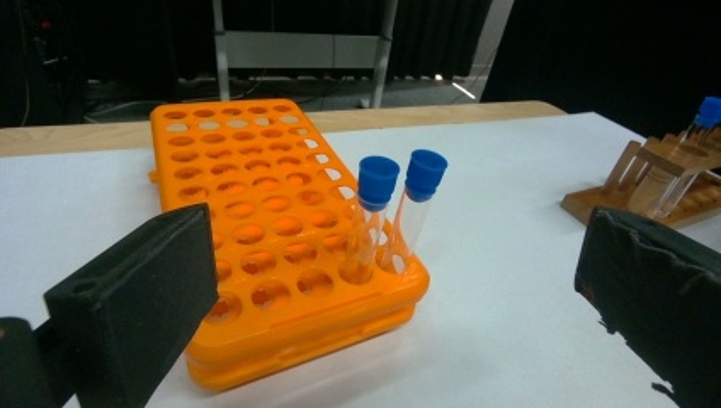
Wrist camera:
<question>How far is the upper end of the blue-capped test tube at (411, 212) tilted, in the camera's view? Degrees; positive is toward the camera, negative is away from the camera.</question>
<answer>44</answer>
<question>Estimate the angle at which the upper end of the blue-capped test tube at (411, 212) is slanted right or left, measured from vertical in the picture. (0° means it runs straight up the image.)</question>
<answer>20° right</answer>
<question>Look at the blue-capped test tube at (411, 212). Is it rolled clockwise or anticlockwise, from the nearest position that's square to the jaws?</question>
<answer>clockwise</answer>
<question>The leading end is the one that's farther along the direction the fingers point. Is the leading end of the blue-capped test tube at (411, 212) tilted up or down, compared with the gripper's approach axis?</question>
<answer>down</answer>
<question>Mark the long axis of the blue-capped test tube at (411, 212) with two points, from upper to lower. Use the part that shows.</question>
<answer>(433, 151) and (389, 271)</answer>
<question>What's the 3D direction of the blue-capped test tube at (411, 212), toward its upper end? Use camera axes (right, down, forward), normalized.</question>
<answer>[0.16, -0.71, -0.68]</answer>
